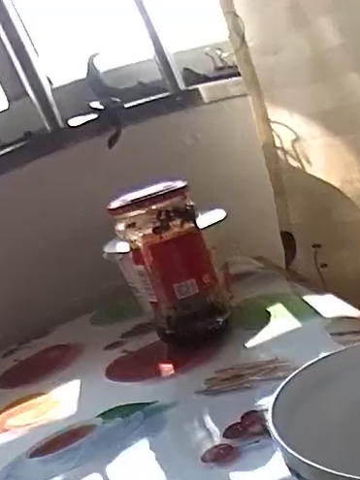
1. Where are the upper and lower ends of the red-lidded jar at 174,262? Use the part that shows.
145,186 and 201,340
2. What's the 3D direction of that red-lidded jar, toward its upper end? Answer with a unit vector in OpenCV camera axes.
(-0.31, -0.94, -0.18)
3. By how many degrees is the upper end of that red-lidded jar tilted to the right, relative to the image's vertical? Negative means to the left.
-20
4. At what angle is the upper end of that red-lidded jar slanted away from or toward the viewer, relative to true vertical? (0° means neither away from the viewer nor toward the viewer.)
1 degree away from the viewer
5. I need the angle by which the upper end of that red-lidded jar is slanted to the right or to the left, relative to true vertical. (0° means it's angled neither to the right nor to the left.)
0 degrees
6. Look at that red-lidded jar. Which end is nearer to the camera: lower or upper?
the upper end
